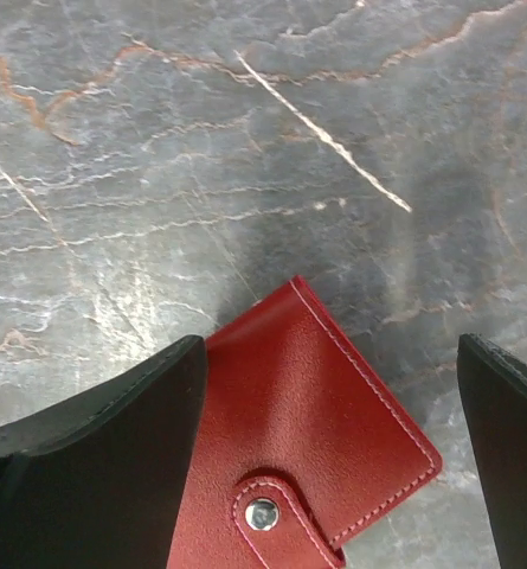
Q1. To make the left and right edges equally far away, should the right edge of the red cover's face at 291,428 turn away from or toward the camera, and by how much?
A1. turn it away from the camera by 3°

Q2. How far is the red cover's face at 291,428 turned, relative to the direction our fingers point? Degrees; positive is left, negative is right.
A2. -4

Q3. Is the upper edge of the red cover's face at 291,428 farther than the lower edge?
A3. no

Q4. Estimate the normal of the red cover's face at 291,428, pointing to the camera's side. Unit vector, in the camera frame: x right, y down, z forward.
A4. x=-0.10, y=0.13, z=-0.99

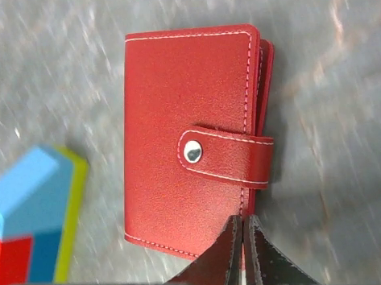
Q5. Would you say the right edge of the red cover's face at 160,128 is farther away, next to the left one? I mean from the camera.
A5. no

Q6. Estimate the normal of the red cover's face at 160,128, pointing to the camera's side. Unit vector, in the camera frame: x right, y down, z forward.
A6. x=-0.64, y=0.03, z=-0.77

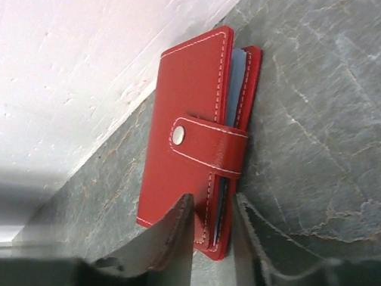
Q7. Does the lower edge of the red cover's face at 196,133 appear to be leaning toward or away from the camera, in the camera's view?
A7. toward

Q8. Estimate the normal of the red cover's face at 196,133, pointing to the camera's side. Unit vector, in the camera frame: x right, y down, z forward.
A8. x=-0.81, y=-0.12, z=-0.58

